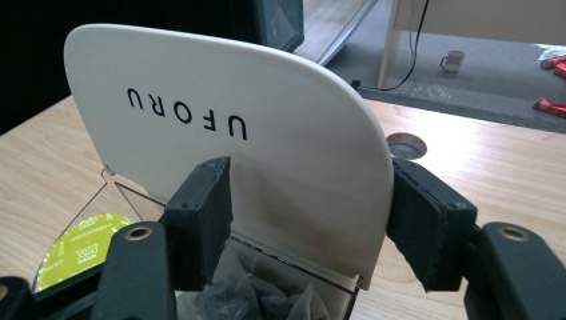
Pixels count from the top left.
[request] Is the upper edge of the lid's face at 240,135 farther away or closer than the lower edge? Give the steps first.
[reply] Normal (right, down, forward): [-0.43, 0.52, -0.74]
Result: closer
